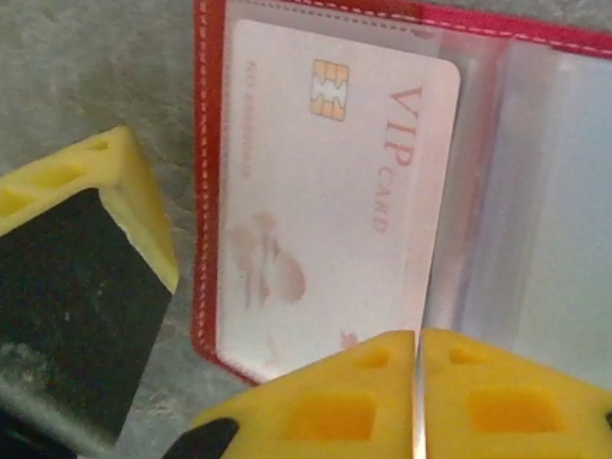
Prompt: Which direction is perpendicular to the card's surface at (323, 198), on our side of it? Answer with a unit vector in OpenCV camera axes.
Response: [-0.63, 0.32, -0.71]

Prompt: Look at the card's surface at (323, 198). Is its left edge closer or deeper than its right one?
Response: deeper

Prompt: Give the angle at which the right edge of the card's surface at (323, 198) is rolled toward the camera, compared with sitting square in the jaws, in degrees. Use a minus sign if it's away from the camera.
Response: 29

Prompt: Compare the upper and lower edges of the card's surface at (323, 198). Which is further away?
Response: lower

